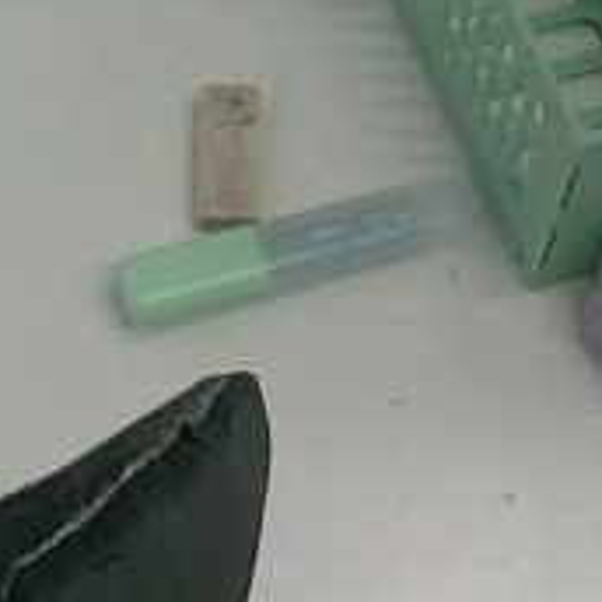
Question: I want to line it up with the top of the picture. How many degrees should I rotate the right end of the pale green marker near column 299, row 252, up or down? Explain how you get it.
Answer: Ends: right column 475, row 204; left column 116, row 301
Result: turn it 15° down

